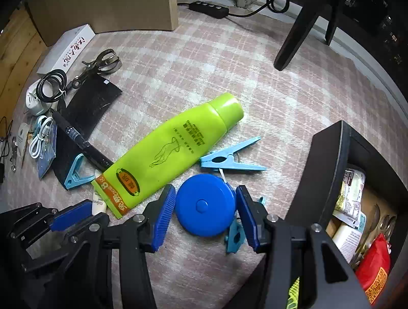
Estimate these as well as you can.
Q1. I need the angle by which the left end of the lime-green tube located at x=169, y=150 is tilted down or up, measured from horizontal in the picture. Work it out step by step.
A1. Ends: left x=105, y=203; right x=236, y=100
Result: 38 degrees down

